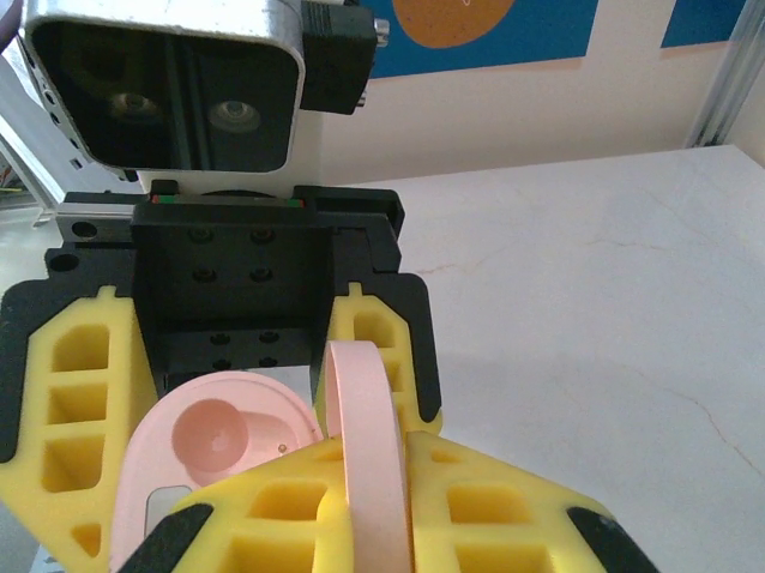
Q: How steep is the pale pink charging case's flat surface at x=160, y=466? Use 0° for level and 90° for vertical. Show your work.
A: Normal (right, down, forward): [0.19, -0.39, -0.90]
Up: [-0.06, -0.70, -0.72]
Result: 25 degrees
